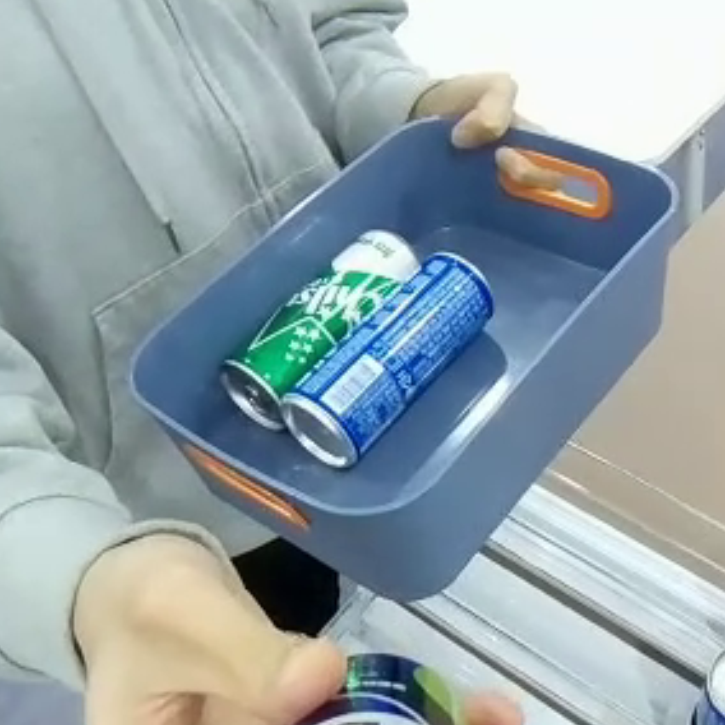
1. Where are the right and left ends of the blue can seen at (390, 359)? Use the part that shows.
(479, 272) and (304, 447)
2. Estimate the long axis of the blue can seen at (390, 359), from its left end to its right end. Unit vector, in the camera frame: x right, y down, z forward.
[0.63, -0.63, 0.45]
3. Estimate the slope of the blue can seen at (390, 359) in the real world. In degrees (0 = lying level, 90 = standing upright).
2°
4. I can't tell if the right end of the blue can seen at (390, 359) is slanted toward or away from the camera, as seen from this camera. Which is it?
away from the camera
